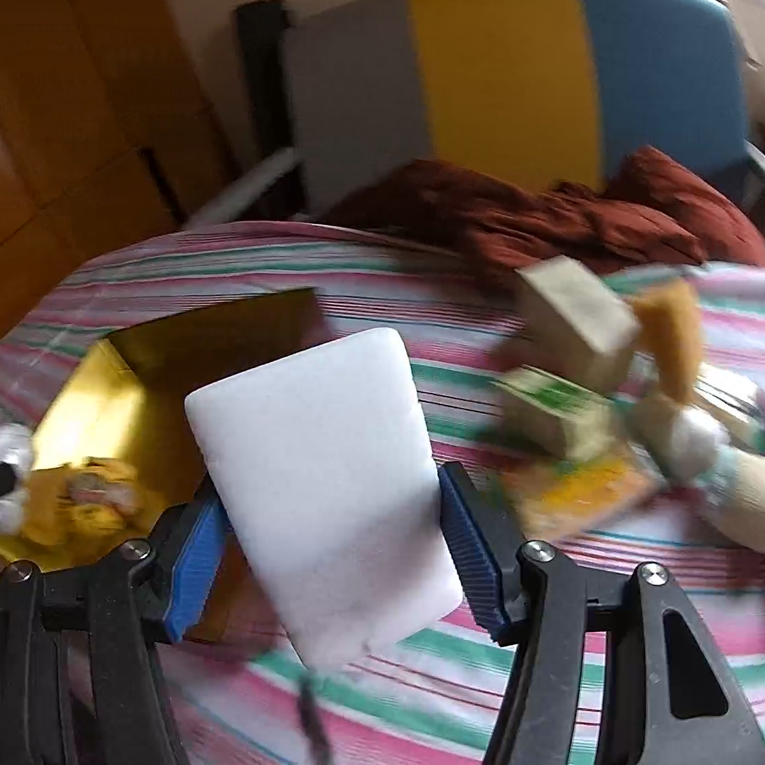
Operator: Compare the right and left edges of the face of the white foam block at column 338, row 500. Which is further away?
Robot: The right edge.
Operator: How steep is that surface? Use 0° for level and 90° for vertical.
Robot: 55 degrees.
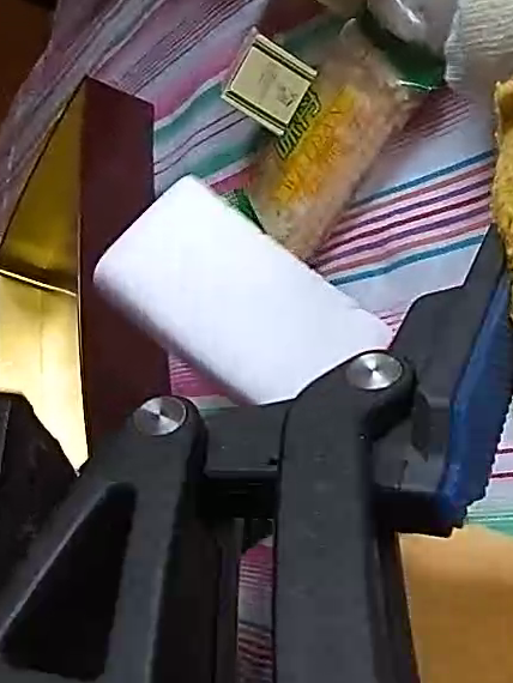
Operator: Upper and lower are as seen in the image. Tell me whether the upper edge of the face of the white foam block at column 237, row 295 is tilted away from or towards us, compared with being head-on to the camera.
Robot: Away.
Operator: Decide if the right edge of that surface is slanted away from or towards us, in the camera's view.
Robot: Towards.
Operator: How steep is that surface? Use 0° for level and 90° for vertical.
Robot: 44 degrees.
